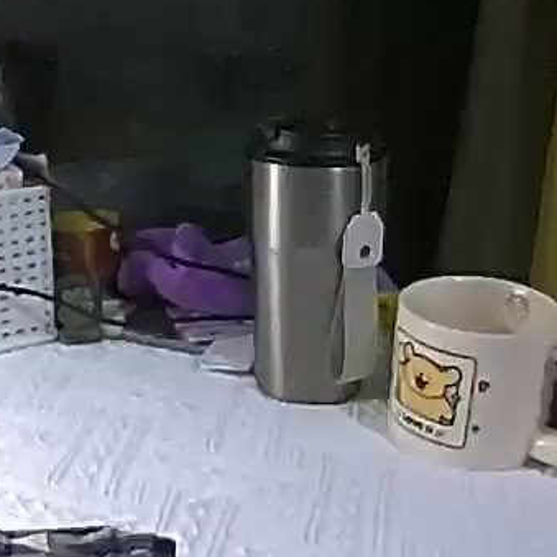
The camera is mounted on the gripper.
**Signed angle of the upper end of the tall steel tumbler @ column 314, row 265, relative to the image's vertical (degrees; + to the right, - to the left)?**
0

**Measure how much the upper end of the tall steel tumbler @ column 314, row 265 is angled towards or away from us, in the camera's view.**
Towards us by 18°.

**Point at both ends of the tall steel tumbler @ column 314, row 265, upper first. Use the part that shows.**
column 312, row 125 and column 313, row 405

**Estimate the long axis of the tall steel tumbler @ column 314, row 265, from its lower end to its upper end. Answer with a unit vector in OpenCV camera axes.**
x=-0.01, y=-0.95, z=-0.32

